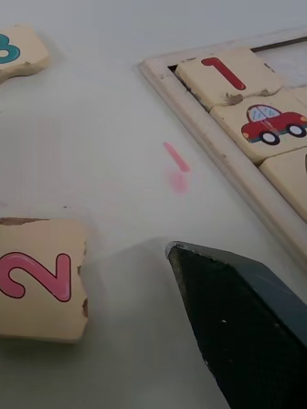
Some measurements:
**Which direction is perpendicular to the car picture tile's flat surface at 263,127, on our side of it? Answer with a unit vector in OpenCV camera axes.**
(0.30, -0.55, -0.78)

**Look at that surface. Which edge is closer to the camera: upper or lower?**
lower

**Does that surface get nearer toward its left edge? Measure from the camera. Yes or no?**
yes

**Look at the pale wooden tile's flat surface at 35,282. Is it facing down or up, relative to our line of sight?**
up

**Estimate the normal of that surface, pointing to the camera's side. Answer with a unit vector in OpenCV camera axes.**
(0.33, -0.55, -0.77)

